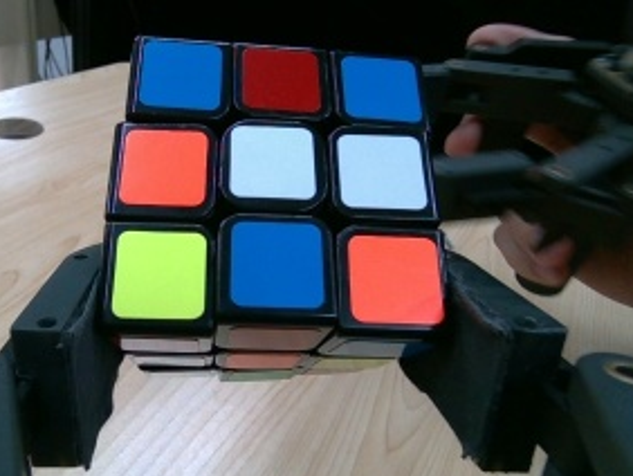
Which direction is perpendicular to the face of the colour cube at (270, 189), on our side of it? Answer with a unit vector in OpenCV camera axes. (0.07, -0.29, -0.95)
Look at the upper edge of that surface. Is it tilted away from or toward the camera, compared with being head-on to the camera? Away from the camera.
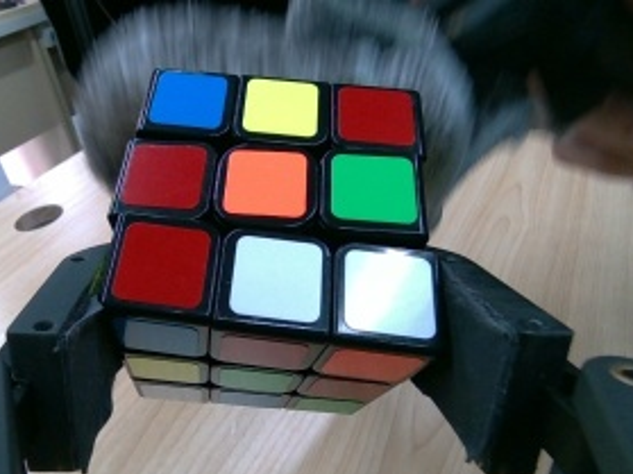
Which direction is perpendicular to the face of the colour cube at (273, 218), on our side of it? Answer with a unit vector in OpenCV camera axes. (0.18, -0.44, -0.88)
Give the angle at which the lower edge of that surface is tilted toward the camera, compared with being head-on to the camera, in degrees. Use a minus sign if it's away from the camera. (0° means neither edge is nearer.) 28
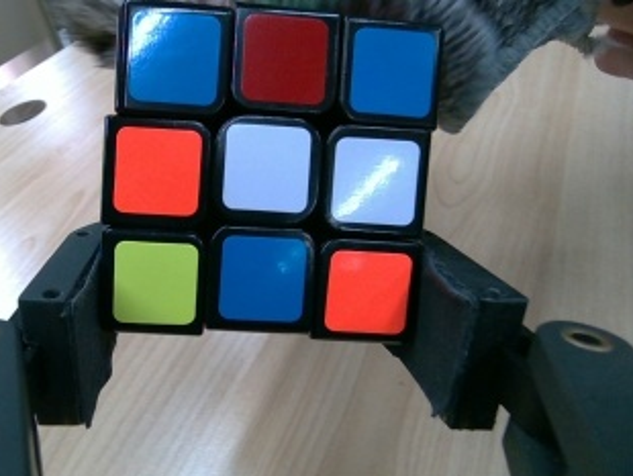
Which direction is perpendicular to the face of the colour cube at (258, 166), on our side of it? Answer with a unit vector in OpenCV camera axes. (0.23, 0.08, -0.97)
